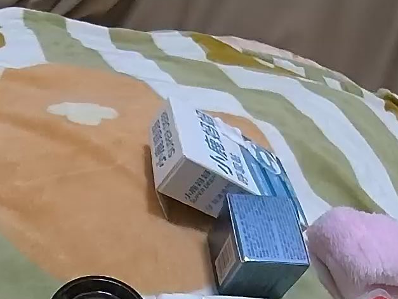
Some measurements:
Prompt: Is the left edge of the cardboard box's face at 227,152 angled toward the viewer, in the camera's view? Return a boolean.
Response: true

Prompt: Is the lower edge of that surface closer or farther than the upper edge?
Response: closer

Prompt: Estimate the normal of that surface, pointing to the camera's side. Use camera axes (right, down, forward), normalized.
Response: [0.55, -0.73, -0.41]

